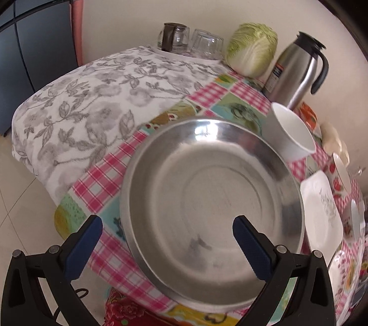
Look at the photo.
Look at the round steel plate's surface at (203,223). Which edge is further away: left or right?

right

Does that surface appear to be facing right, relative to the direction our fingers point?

yep

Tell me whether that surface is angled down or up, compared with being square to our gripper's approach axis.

up

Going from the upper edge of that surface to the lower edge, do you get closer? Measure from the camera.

yep

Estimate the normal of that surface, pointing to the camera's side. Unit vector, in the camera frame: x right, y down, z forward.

(0.22, -0.54, -0.82)

